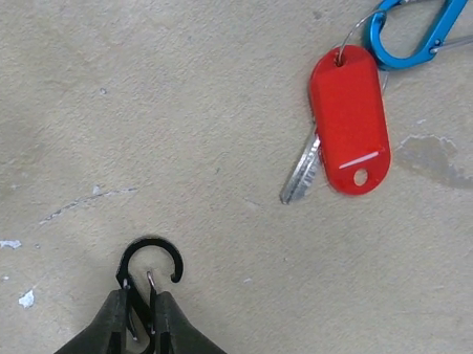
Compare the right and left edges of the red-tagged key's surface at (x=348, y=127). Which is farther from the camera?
The right edge

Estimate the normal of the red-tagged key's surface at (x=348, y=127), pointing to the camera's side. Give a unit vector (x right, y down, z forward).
[0.25, 0.18, -0.95]

